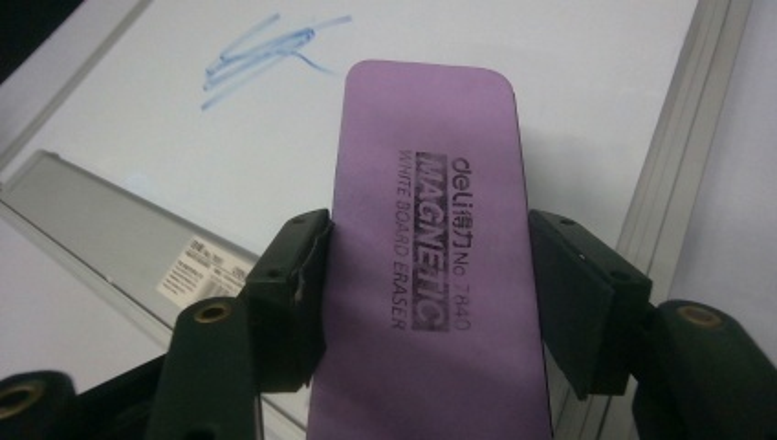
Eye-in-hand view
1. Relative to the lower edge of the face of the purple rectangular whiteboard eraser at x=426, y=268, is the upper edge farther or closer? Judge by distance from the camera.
Farther
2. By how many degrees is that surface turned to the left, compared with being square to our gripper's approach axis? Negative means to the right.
1
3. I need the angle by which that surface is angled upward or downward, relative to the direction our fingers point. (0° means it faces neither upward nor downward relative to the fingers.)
Up by 40 deg
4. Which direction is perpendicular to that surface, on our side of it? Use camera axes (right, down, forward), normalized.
x=0.00, y=-0.38, z=-0.93
